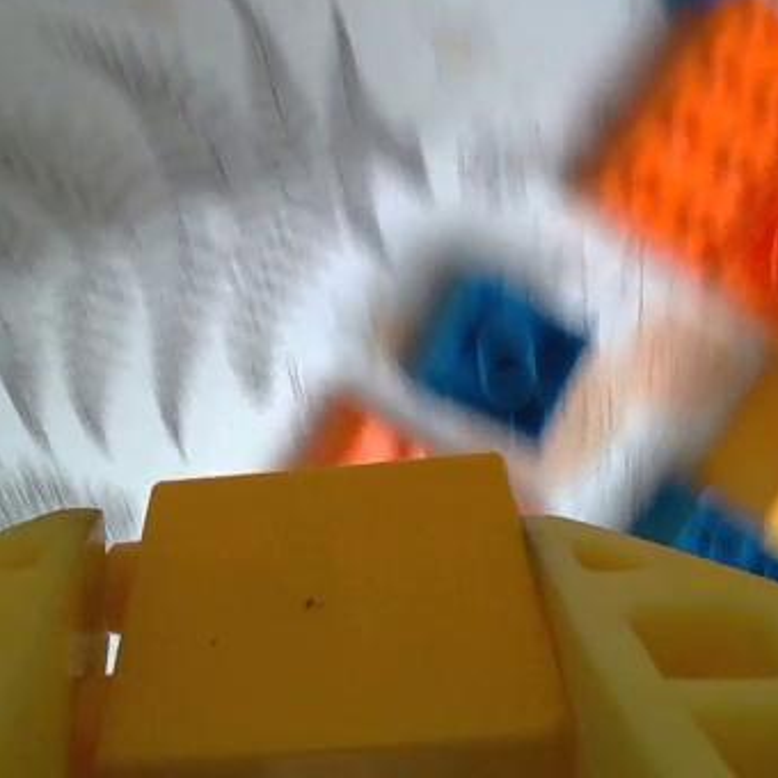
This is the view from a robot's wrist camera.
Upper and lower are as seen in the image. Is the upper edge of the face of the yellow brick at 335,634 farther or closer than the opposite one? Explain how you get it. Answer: Normal (right, down, forward): (-0.04, -0.71, -0.71)
Result: farther
